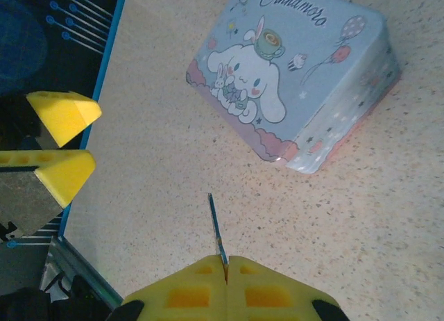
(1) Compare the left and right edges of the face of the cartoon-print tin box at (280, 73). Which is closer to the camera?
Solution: Right.
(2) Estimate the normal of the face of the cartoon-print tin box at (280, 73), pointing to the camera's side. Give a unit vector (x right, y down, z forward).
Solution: (-0.67, -0.20, -0.71)
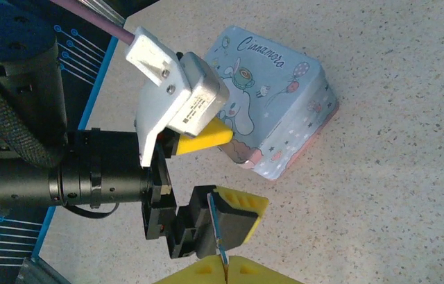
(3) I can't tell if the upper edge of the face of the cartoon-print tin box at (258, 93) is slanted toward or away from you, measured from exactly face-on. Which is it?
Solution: Away.
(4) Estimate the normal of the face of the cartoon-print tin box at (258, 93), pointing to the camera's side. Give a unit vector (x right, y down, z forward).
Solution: (-0.60, -0.37, -0.71)
